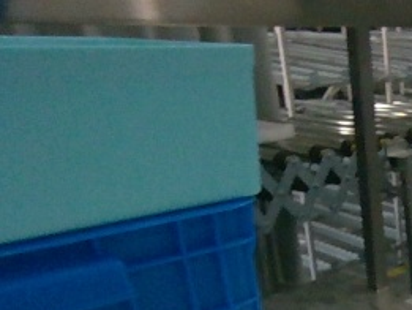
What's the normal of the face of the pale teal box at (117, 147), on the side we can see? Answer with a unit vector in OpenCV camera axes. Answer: (0.46, 0.11, -0.88)
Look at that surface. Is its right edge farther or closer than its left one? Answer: Farther.
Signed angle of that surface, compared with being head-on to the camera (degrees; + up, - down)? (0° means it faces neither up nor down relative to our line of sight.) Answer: -7
